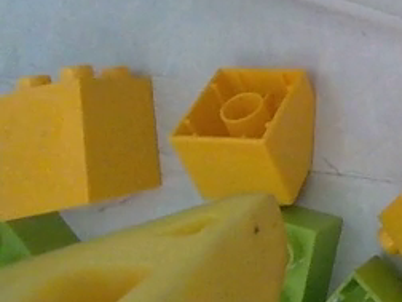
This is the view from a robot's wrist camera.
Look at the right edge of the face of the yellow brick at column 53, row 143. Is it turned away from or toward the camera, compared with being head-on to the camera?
Toward.
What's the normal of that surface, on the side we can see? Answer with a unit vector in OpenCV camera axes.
x=-0.60, y=0.08, z=-0.80
